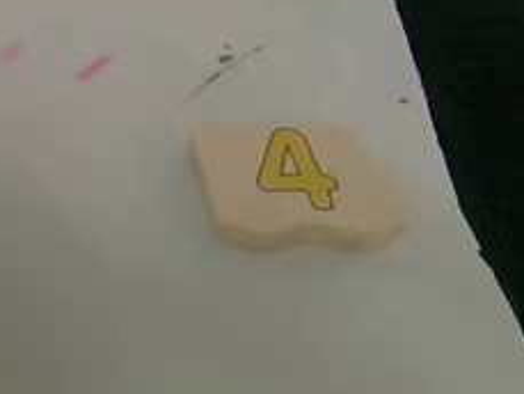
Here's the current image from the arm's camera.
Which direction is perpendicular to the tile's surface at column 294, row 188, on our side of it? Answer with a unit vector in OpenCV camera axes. (0.21, -0.68, -0.71)
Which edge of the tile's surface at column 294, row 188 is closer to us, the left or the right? left
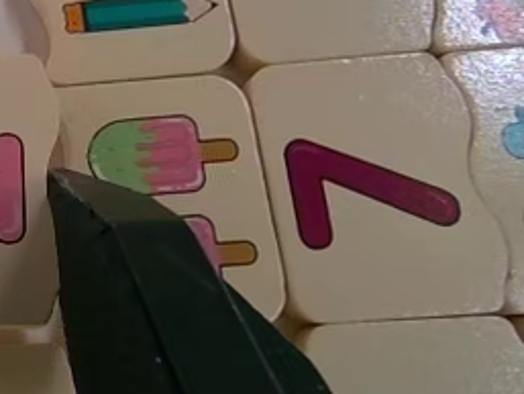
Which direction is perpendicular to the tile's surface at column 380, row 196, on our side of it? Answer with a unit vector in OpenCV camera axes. (0.33, -0.20, -0.92)
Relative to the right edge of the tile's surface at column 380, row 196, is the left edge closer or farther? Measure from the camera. closer
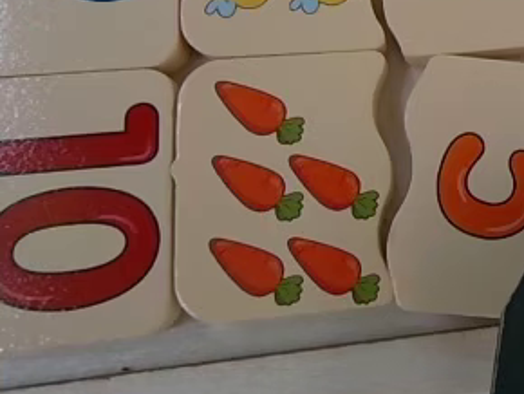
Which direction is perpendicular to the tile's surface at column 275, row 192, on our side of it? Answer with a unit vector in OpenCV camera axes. (-0.27, -0.13, -0.95)
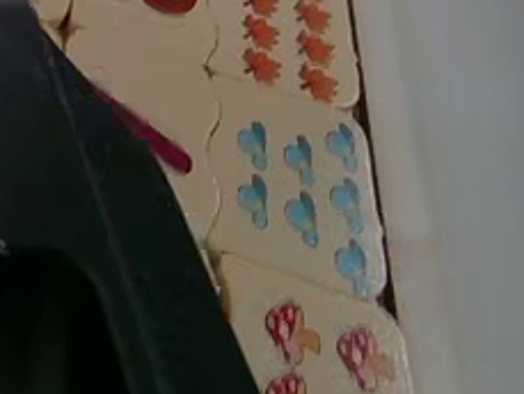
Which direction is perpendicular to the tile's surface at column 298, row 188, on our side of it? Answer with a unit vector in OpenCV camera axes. (0.44, -0.48, -0.76)
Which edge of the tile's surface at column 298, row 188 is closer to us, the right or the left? left
